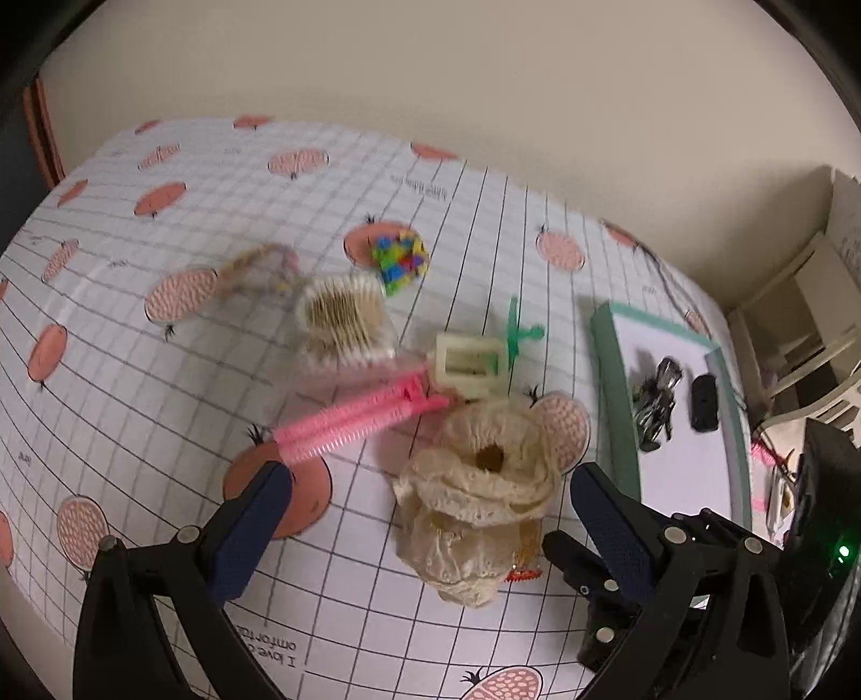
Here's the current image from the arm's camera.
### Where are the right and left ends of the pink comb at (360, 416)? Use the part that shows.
(442, 381) and (278, 450)

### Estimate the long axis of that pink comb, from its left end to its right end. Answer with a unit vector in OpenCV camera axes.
(0.86, -0.33, 0.39)

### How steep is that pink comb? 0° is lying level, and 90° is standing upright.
1°

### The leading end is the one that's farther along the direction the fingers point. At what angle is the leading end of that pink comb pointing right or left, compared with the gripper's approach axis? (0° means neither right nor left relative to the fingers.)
64° right

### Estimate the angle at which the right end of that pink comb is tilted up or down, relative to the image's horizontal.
23° up

